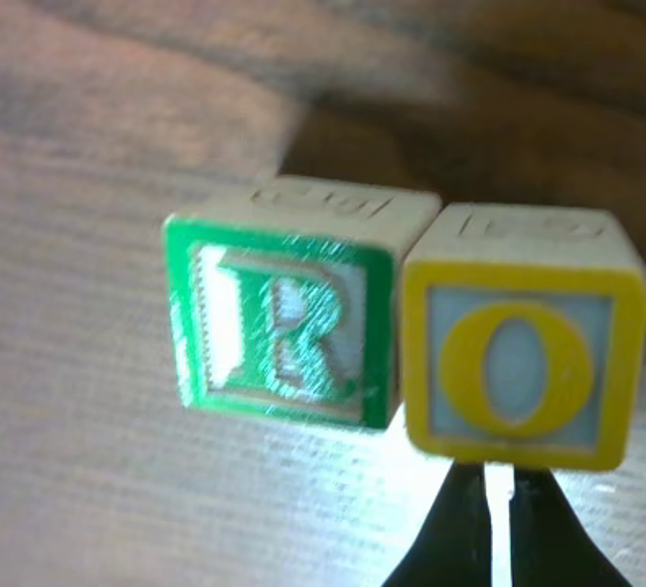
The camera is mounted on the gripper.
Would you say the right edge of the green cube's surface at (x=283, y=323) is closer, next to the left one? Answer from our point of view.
yes
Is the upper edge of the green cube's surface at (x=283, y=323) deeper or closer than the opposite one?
closer
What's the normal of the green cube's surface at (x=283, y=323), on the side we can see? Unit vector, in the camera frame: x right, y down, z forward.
[-0.34, 0.37, -0.87]
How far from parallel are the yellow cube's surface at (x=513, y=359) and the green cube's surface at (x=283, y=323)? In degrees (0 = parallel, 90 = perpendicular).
2°
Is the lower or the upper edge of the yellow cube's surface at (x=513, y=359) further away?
lower
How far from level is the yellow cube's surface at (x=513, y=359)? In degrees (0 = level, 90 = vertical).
2°
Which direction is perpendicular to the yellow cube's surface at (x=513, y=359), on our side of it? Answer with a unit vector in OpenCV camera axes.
[-0.36, 0.33, -0.87]
